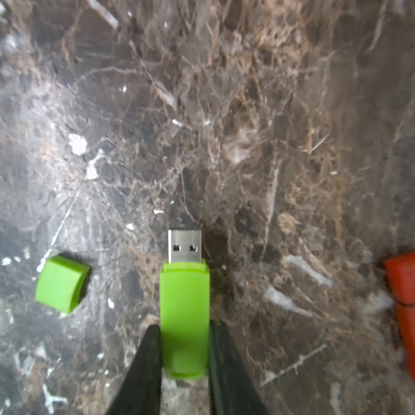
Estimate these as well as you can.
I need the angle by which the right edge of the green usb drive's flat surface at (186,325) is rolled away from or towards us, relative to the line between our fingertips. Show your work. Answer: Normal (right, down, forward): x=0.06, y=0.14, z=-0.99
Line between the fingertips: x=1.00, y=0.01, z=0.08
Result: 1 degree towards us
